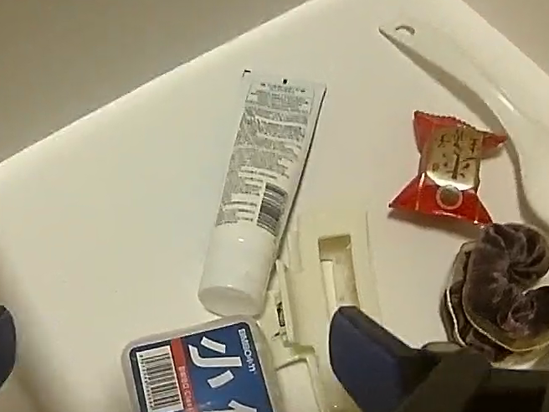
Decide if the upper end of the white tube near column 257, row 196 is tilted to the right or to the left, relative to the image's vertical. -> right
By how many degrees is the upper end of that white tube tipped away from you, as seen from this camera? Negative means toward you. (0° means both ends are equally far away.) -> 41
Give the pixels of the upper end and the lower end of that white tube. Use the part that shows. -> column 289, row 76 and column 223, row 316
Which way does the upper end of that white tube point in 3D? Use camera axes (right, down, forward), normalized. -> (0.19, -0.76, 0.63)
